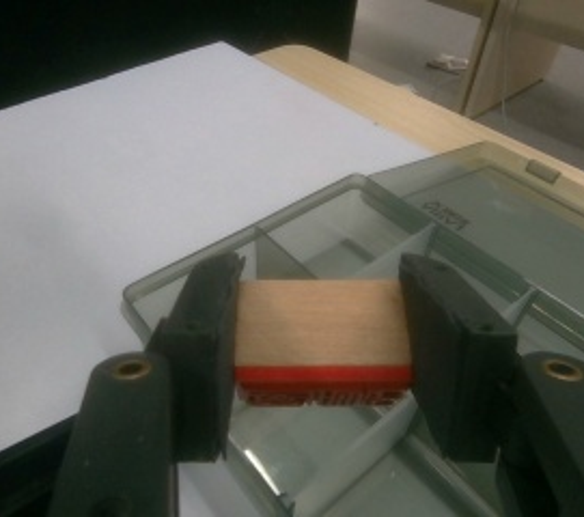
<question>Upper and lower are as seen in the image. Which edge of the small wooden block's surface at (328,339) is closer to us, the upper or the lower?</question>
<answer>Lower</answer>
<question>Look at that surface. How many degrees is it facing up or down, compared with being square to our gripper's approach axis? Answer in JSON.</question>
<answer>{"direction": "up", "degrees": 35}</answer>
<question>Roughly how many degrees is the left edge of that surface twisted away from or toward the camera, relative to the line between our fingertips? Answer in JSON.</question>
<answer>{"direction": "toward", "degrees": 1}</answer>
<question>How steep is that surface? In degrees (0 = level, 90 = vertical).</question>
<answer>27 degrees</answer>
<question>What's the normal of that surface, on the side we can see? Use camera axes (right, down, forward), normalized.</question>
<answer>[0.06, -0.31, -0.95]</answer>
